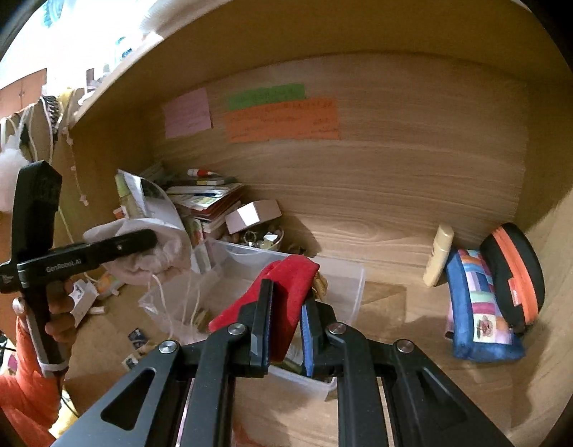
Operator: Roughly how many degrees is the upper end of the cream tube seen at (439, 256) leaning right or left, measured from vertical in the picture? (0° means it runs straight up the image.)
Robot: Right by 19 degrees
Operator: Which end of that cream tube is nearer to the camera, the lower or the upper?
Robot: Upper
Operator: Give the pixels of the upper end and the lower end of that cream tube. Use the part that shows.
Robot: (448, 225) and (427, 286)
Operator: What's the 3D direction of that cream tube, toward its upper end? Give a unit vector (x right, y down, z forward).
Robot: [-0.10, -0.87, -0.49]
